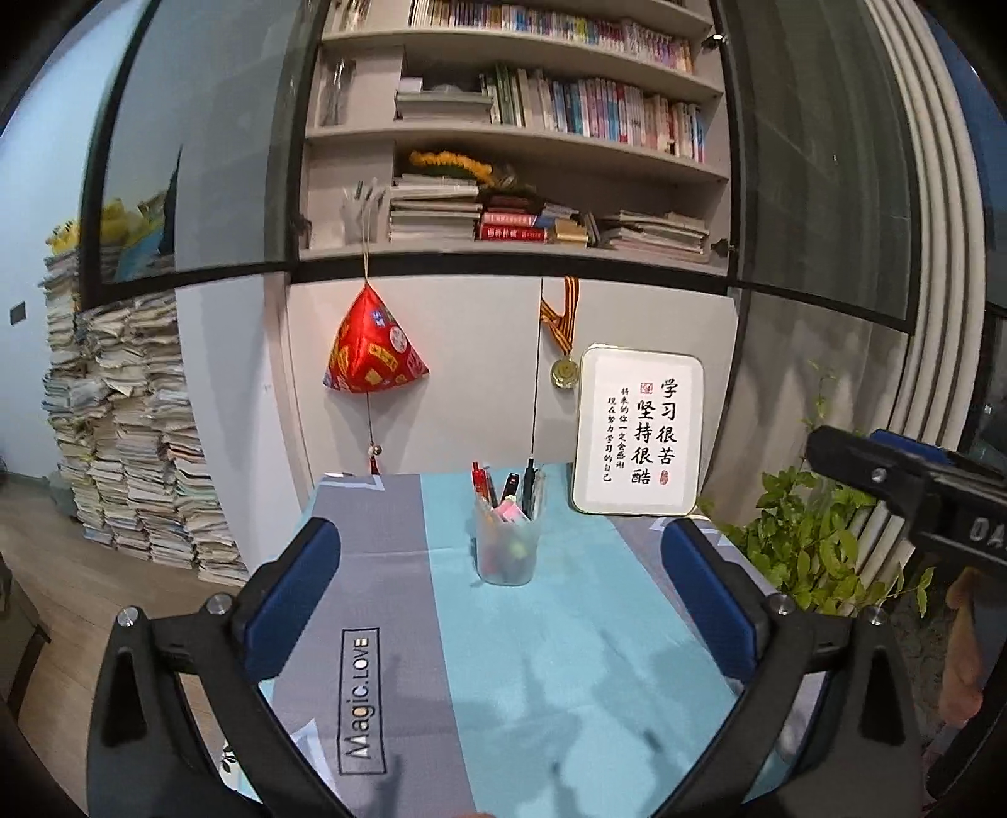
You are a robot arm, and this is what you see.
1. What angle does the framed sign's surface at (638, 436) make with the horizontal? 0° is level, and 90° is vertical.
65°
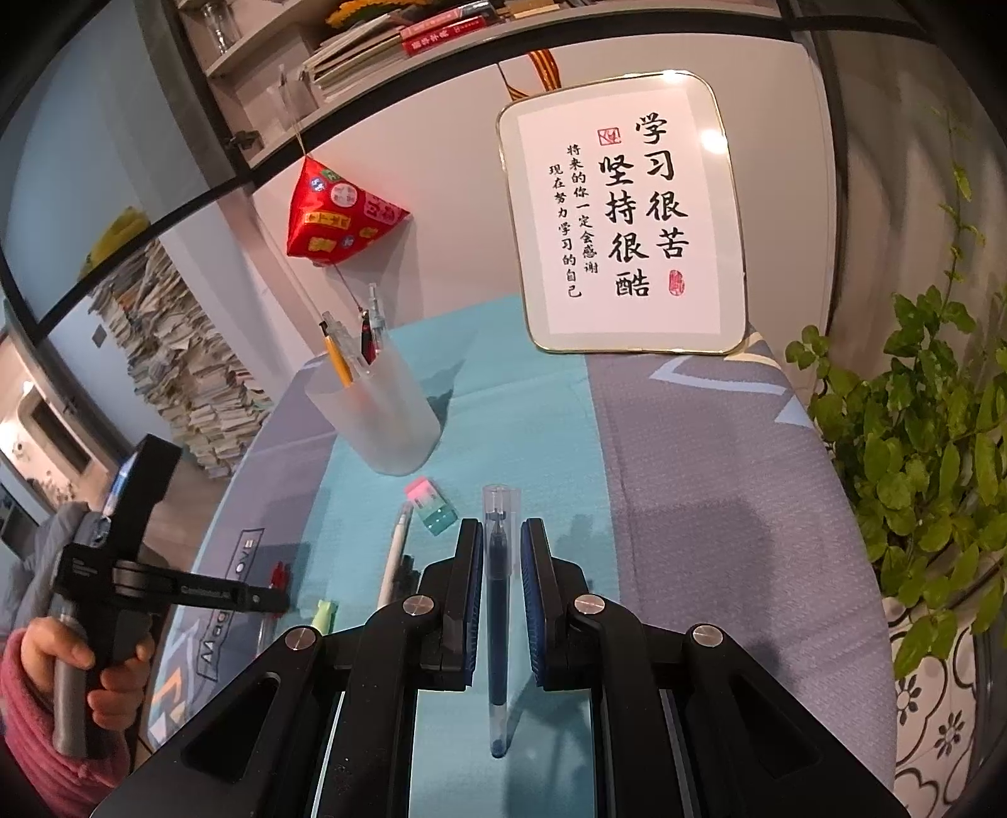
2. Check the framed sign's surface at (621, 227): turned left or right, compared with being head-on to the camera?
Left
